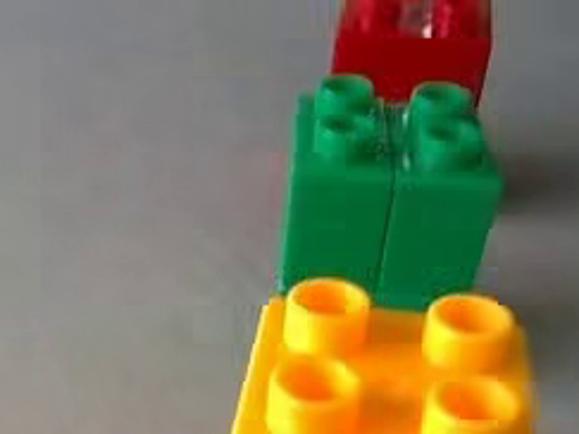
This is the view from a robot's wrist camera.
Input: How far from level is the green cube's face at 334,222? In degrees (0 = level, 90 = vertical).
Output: 86°
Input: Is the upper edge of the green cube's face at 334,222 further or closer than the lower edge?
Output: Closer
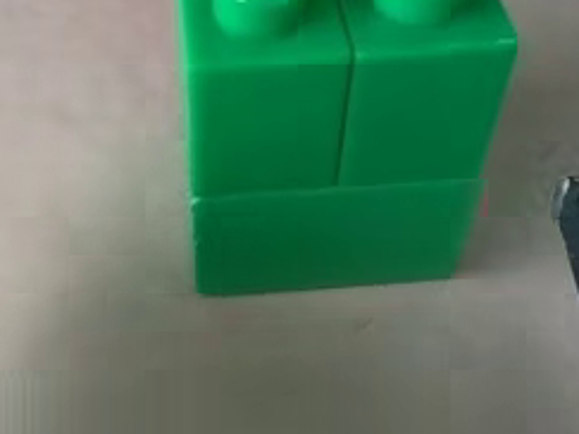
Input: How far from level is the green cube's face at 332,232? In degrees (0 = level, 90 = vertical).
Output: 87°
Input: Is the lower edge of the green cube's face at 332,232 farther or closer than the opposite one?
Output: Farther
